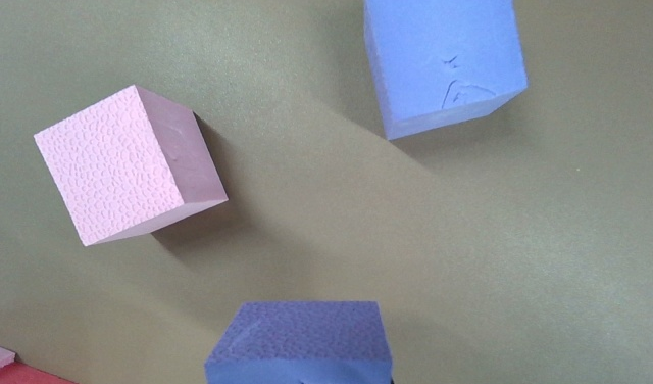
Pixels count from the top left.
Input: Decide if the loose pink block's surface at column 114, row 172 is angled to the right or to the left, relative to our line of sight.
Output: Left
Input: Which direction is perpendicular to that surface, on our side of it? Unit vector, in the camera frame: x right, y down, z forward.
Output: x=-0.11, y=0.00, z=-0.99
